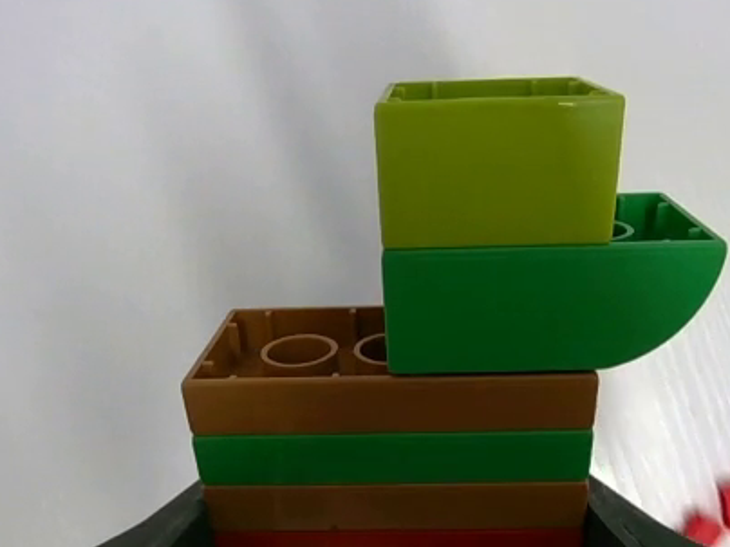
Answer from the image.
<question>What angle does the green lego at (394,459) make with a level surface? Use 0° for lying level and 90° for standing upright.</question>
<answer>2 deg</answer>
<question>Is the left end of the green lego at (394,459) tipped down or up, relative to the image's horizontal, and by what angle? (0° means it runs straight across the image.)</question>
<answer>0 deg</answer>
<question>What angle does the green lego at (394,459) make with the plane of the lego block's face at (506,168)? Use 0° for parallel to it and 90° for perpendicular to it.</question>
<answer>3 deg</answer>
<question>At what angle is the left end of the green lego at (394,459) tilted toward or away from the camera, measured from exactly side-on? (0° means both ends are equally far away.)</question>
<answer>away by 4 deg</answer>
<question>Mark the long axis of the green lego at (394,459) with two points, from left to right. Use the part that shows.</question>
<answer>(193,458) and (592,459)</answer>
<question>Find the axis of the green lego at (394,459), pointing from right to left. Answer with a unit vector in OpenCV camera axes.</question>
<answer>[-0.99, 0.02, 0.11]</answer>
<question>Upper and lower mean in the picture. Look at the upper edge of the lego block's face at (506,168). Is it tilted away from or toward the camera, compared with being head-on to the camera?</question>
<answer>toward</answer>
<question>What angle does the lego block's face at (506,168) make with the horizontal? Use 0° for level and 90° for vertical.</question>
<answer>22 deg</answer>
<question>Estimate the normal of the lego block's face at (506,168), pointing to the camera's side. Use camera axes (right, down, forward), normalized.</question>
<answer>[-0.04, 0.32, -0.95]</answer>
